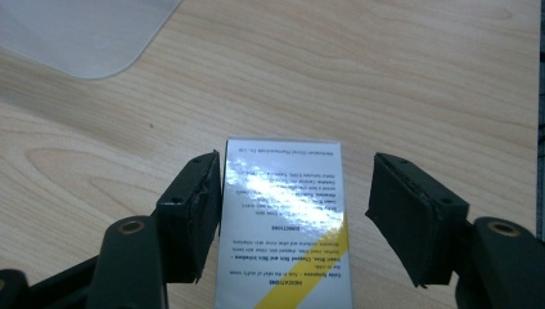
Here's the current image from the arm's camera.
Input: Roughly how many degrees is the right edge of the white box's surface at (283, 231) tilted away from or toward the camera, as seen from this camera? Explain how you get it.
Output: Normal (right, down, forward): x=0.04, y=-0.36, z=-0.93
Result: 4 degrees away from the camera
